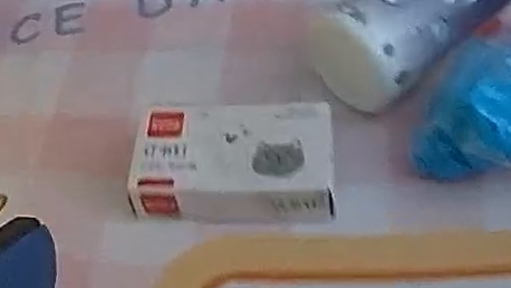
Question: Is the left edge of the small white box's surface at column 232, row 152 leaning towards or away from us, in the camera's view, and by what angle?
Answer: away by 8 degrees

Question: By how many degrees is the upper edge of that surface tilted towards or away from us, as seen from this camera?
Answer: away by 36 degrees

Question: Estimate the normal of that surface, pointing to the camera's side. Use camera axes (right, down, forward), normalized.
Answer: x=-0.09, y=-0.59, z=-0.80

